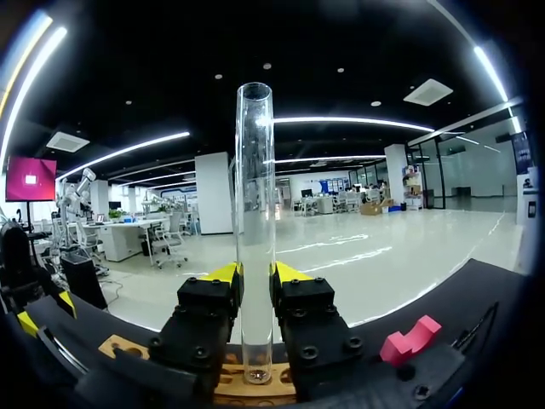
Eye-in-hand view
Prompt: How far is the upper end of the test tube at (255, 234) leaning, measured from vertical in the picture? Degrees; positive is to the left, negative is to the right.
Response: 1

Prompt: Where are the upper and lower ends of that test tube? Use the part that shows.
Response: (255, 83) and (259, 383)

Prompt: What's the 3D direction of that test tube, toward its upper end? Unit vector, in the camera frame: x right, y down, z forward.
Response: [-0.01, -1.00, 0.00]

